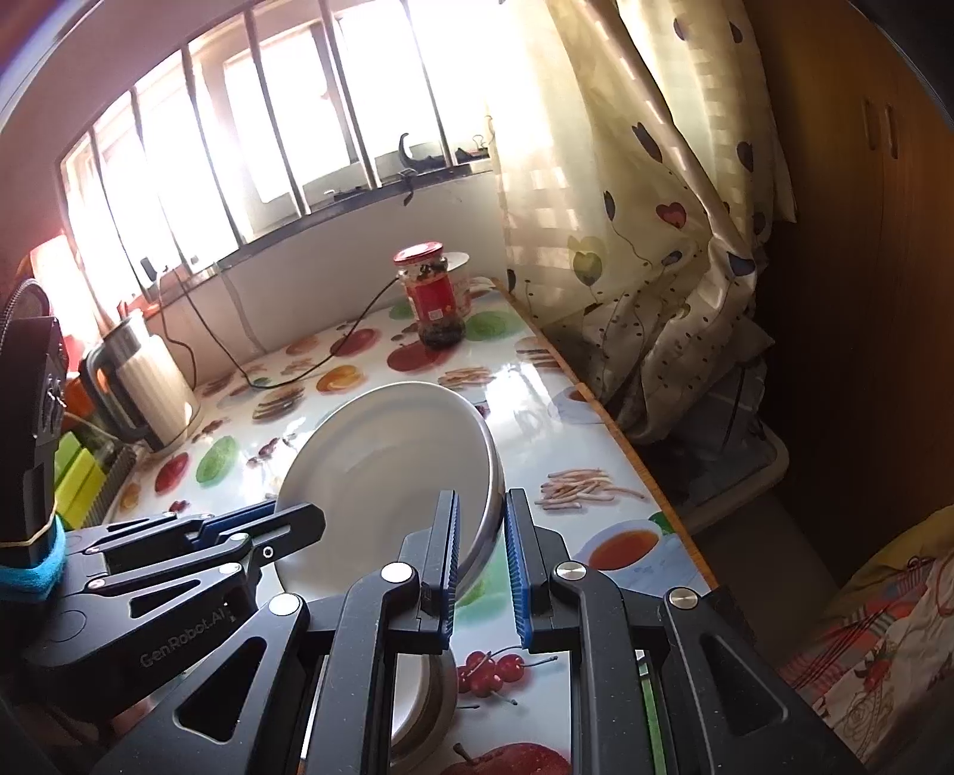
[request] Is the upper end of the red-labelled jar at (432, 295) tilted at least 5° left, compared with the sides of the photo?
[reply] Yes
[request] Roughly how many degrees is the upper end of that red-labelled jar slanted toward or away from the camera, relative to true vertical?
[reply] 1° away from the camera
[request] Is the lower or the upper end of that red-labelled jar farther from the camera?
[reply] The lower end
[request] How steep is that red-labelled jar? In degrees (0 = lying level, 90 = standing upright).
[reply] 87°
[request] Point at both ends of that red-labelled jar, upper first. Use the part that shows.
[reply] (419, 244) and (445, 348)
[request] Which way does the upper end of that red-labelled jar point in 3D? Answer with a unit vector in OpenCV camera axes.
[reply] (-0.18, -0.80, -0.57)
